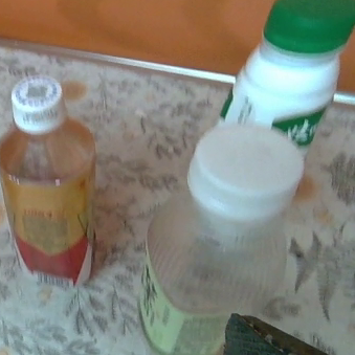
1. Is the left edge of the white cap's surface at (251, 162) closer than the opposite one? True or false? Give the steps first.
Normal (right, down, forward): x=0.15, y=-0.65, z=-0.74
Result: True
